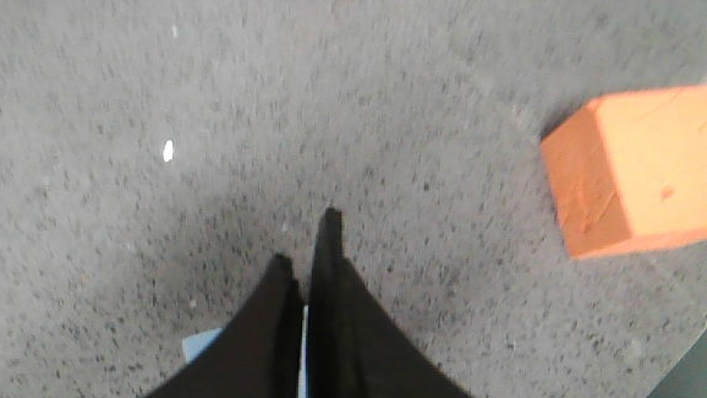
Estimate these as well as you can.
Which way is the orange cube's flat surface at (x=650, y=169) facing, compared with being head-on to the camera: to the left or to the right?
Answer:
to the right
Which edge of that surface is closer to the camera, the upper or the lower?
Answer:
the lower edge
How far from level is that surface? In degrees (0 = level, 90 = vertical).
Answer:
1 deg
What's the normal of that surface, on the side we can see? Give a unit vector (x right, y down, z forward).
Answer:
(0.10, -0.24, -0.97)
